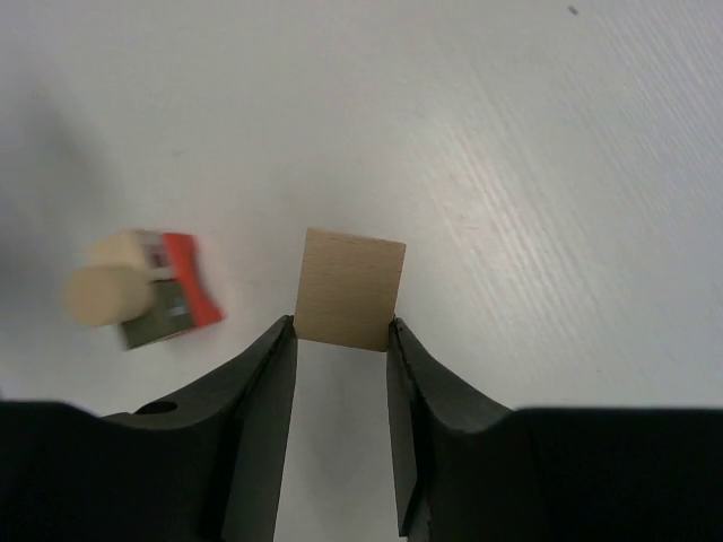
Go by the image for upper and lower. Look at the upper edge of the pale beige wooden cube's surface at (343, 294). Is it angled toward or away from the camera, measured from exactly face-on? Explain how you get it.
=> Normal (right, down, forward): x=0.00, y=0.12, z=-0.99
Result: Toward
